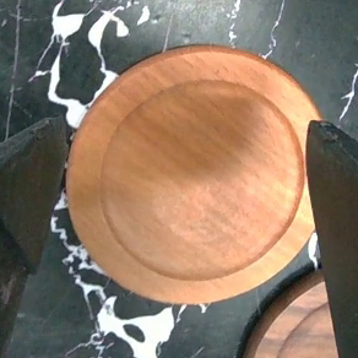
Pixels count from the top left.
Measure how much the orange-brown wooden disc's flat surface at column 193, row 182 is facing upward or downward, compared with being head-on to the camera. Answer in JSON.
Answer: {"direction": "down", "degrees": 20}
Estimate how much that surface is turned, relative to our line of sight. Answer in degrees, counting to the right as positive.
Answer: 11
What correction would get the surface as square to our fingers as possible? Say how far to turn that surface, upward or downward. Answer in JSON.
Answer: {"turn": "down", "degrees": 42}
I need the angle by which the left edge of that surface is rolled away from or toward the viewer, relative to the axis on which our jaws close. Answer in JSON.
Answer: {"direction": "toward", "degrees": 11}
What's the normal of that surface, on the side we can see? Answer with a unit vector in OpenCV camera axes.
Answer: [0.15, 0.34, -0.93]
